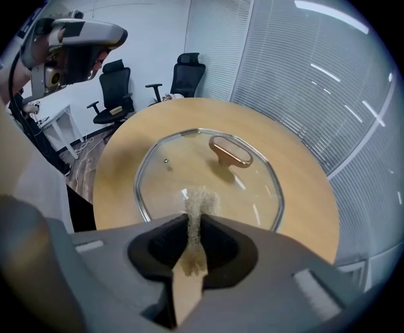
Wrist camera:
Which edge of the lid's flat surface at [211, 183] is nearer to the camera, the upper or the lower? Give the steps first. Normal (right, down, forward): [0.18, -0.62, -0.76]
Result: The lower edge.
